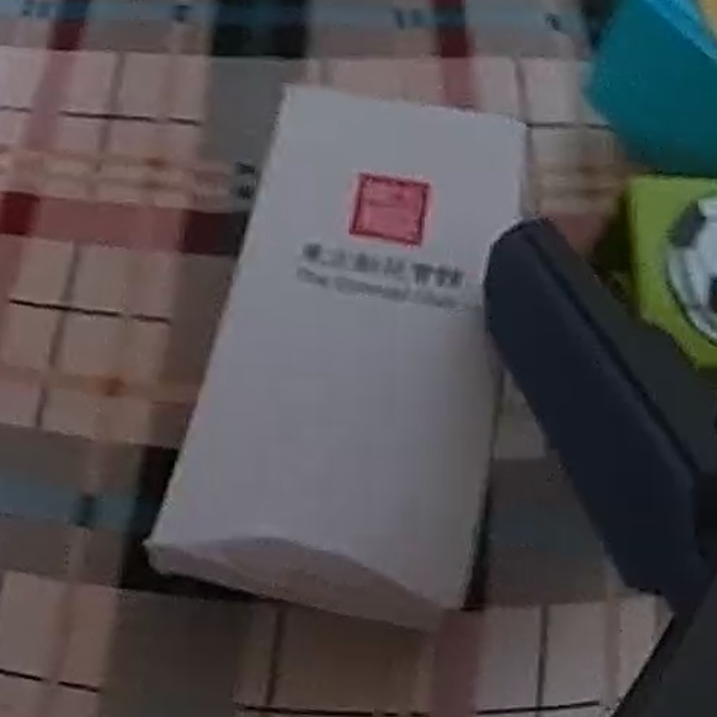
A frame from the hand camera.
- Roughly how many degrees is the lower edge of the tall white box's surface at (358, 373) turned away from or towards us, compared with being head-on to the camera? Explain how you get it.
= Normal (right, down, forward): x=0.08, y=-0.34, z=-0.94
Result: towards us by 19°
